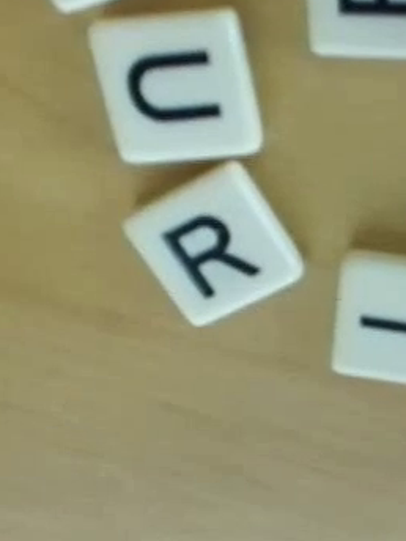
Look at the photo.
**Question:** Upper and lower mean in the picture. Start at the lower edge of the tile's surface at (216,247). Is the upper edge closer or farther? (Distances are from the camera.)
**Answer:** closer

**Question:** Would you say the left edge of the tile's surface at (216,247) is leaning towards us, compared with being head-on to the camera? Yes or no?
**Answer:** no

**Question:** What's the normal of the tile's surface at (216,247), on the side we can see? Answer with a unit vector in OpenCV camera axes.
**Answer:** x=-0.24, y=0.43, z=-0.87

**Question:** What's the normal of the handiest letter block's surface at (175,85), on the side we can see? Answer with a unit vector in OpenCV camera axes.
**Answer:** x=-0.25, y=0.43, z=-0.87

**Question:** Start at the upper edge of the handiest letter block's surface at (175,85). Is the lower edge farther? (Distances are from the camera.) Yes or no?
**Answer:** yes

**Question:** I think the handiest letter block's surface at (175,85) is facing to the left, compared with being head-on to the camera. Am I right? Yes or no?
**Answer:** yes

